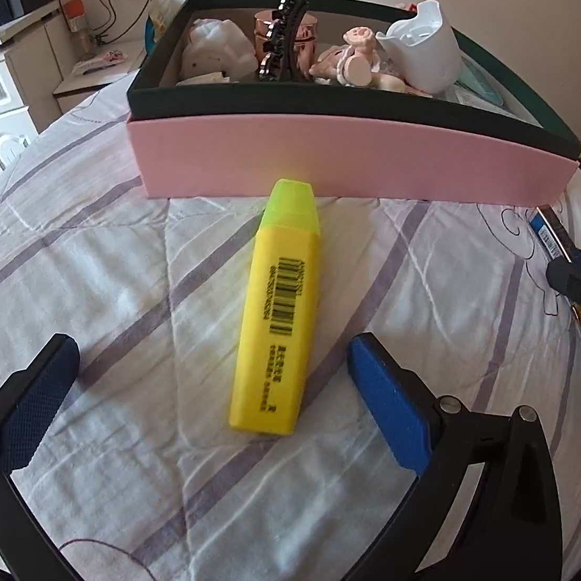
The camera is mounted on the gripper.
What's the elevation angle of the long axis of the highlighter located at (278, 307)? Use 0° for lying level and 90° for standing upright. 7°
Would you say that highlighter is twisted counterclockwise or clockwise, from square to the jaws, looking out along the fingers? CW
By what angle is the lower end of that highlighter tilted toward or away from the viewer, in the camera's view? toward by 23°
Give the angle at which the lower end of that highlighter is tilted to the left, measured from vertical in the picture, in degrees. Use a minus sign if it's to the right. 8
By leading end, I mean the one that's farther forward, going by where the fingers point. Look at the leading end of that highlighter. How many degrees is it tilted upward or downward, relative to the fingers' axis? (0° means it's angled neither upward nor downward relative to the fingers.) up by 46°
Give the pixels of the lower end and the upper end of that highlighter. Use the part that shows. (255, 433) and (293, 179)
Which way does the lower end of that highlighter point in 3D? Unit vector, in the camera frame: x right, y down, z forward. x=-0.11, y=0.92, z=-0.39
